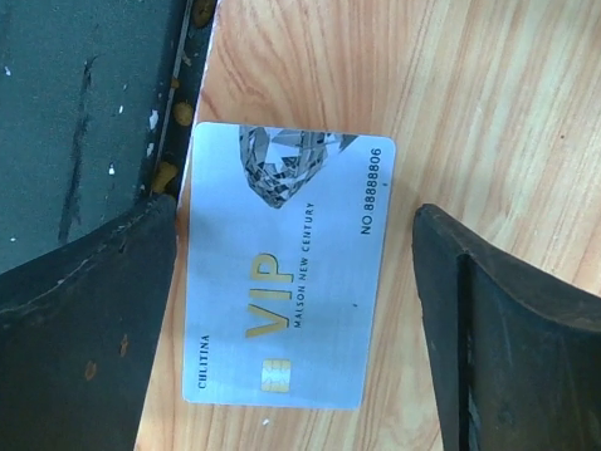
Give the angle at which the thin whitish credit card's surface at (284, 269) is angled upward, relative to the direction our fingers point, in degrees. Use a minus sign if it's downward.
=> 37
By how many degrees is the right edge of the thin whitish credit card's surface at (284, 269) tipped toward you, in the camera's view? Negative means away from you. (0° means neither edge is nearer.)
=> 0
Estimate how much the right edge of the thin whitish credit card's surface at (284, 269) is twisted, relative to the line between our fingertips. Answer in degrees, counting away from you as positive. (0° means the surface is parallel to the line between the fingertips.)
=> 4
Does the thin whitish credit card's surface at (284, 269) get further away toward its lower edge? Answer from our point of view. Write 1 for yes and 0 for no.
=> 1
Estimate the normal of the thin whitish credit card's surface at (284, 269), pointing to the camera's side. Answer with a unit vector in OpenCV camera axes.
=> (0.03, 0.37, -0.93)
